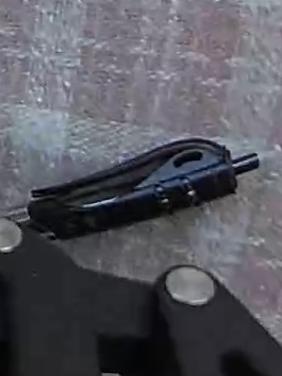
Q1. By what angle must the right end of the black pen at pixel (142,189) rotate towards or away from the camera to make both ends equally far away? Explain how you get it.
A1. Ends: right (256,150); left (24,221)
Axis, left to right (right, down, forward): [0.96, -0.25, -0.10]
Result: turn it away from the camera by 6 degrees

